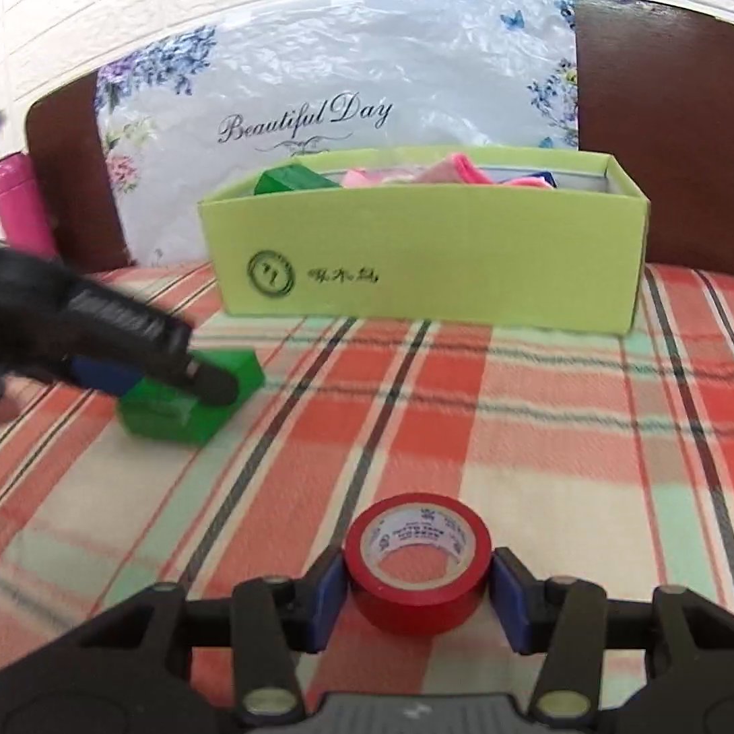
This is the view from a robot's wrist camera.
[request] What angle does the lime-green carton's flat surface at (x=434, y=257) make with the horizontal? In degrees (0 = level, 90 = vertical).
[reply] 88°.
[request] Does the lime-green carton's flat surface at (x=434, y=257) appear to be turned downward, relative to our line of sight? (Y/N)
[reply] Y
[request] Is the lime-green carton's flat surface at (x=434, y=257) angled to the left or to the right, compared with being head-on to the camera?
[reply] Left.
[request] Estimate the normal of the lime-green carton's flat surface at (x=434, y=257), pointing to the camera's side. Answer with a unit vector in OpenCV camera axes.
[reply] [-0.29, 0.57, -0.77]
